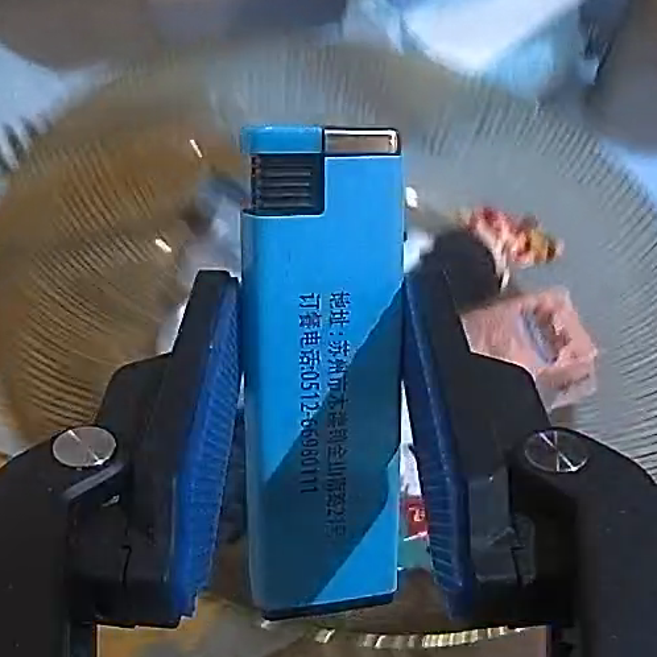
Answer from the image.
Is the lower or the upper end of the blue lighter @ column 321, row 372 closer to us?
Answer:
Upper.
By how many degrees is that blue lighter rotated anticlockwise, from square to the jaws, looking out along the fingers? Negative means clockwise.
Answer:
2
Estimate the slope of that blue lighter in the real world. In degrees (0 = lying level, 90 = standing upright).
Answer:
47°.
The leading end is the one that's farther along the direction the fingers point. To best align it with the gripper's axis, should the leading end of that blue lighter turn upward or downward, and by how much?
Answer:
Turn it 70° down.
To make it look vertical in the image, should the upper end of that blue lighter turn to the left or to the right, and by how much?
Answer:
Turn it 1° right.
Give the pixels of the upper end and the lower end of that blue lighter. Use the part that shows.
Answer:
column 316, row 125 and column 327, row 616
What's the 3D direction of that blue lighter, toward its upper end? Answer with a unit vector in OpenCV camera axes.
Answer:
x=-0.02, y=-0.98, z=-0.21
